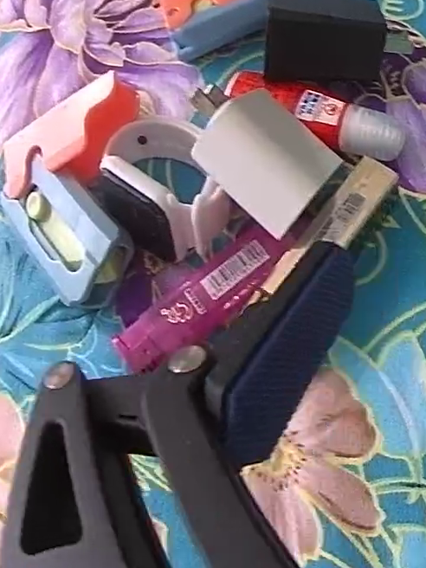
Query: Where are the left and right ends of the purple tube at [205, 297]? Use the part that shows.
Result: [129, 367] and [284, 228]
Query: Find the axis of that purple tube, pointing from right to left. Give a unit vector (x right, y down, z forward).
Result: [-0.77, 0.64, -0.03]
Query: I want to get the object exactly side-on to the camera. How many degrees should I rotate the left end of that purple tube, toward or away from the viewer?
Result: 0°
